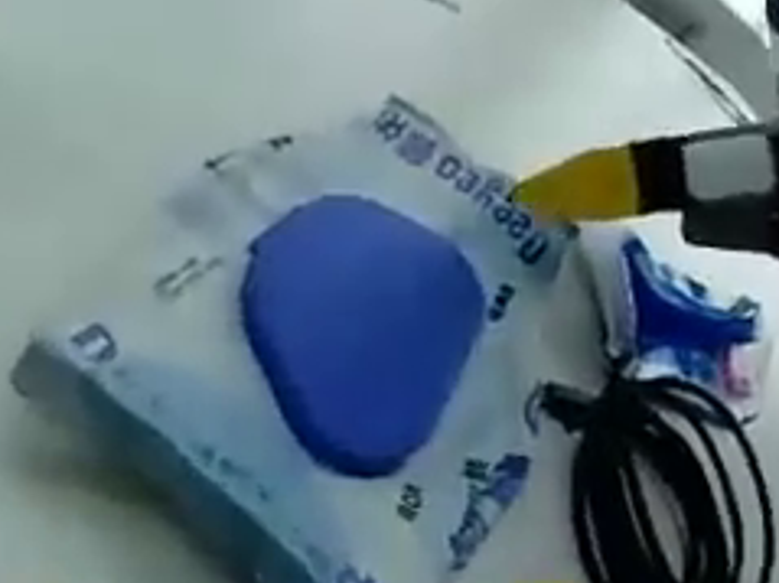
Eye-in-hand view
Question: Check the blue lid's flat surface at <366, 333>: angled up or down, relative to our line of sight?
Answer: up

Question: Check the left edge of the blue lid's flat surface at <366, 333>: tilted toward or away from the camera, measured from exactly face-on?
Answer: toward

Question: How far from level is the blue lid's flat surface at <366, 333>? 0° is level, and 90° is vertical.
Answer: 2 degrees

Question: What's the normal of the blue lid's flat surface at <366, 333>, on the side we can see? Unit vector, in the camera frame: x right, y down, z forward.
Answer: x=0.58, y=-0.57, z=-0.58

